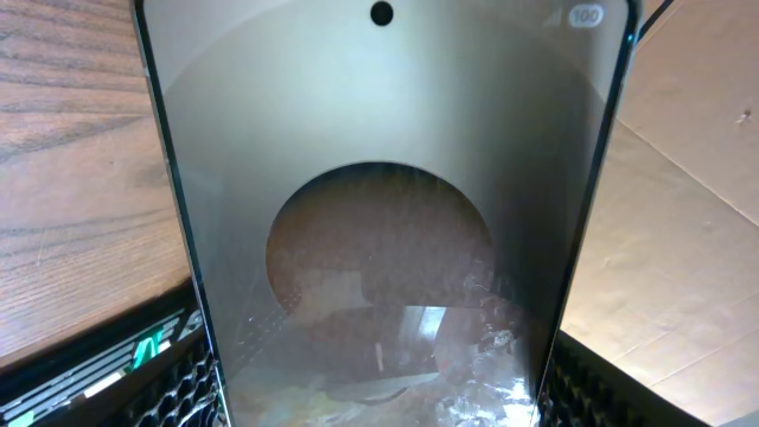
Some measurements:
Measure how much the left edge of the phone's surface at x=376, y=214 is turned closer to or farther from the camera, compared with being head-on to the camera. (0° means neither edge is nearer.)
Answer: 3° farther
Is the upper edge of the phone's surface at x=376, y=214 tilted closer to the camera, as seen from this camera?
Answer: yes
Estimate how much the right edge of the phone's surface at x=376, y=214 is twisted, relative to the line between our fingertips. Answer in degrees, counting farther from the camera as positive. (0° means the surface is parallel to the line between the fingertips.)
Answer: -1
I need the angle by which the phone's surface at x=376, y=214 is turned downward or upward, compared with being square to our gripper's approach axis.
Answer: 7° up
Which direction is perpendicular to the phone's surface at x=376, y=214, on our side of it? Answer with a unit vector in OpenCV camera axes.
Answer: x=-0.03, y=0.33, z=-0.94
